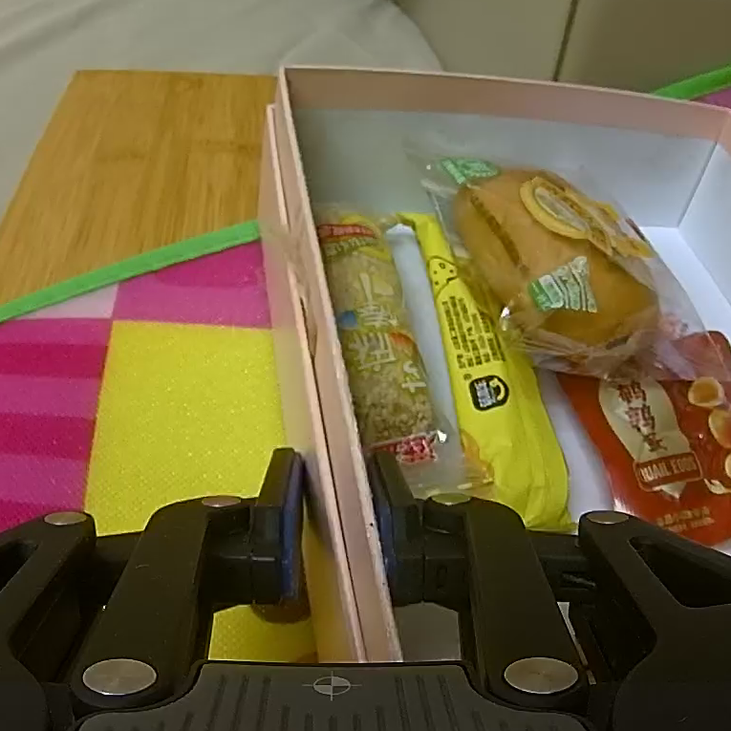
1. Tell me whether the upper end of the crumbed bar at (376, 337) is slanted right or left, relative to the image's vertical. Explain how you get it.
Ends: upper (346, 205); lower (405, 468)
Result: left
